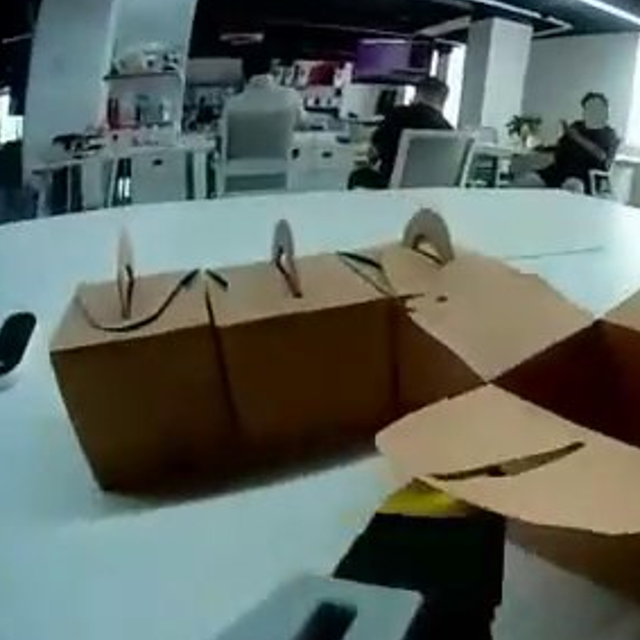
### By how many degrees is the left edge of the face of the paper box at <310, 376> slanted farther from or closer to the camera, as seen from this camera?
closer by 18 deg

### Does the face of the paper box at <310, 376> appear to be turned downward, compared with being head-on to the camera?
yes

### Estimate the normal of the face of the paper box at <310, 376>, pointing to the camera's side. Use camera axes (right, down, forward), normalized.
(0.28, 0.37, -0.89)

